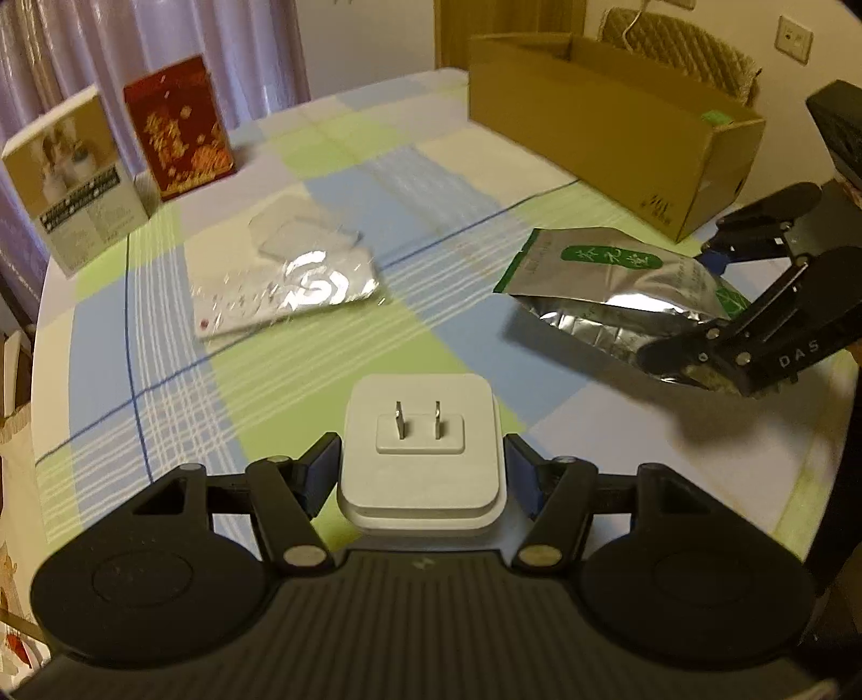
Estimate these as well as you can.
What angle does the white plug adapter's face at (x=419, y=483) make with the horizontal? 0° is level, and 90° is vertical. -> 4 degrees
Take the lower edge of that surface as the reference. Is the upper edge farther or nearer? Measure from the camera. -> farther
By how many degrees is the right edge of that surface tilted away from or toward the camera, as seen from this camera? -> 4 degrees toward
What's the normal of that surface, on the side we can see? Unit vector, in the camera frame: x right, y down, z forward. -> (-0.05, -0.63, -0.77)
